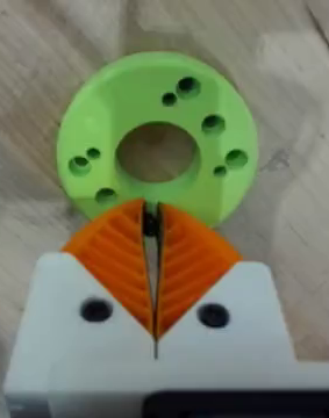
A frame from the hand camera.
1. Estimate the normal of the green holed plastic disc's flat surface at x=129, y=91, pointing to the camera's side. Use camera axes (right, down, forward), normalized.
[0.04, 0.50, -0.86]
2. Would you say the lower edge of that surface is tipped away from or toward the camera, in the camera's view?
Away.
